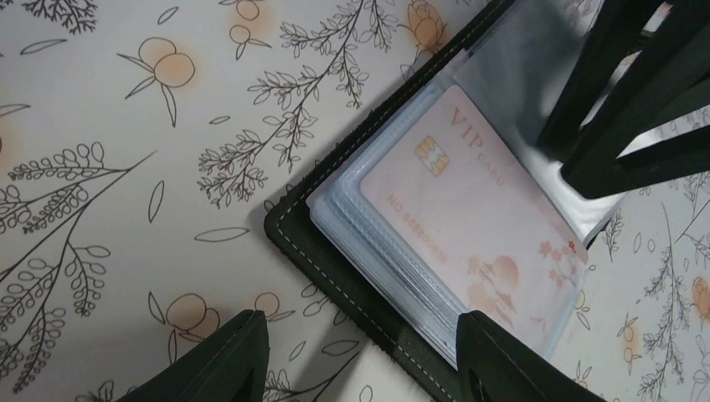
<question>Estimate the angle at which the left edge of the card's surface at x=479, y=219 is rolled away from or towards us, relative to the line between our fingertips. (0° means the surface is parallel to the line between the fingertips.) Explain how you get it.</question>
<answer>Normal (right, down, forward): x=0.41, y=-0.14, z=-0.90
Line between the fingertips: x=1.00, y=-0.01, z=-0.03
Result: Towards us by 26 deg</answer>
